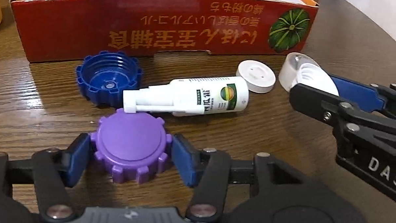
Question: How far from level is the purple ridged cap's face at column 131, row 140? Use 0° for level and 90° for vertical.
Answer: 3 deg

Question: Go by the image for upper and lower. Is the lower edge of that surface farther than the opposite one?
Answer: no

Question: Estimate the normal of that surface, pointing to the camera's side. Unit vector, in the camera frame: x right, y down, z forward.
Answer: x=0.20, y=-0.62, z=-0.76

